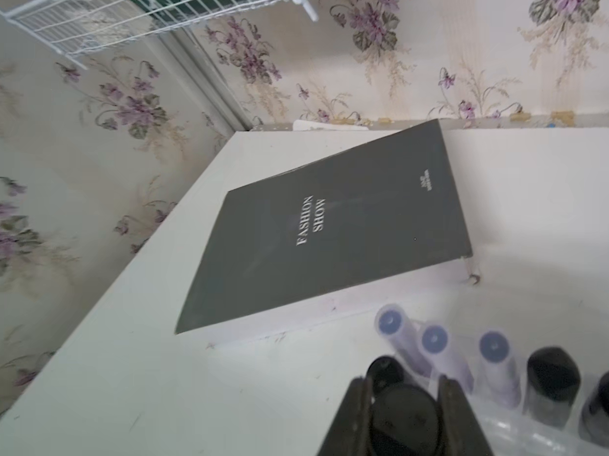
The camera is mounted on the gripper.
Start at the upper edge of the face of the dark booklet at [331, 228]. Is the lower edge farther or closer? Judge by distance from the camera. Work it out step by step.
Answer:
Normal (right, down, forward): [-0.50, -0.59, -0.64]
Result: Closer
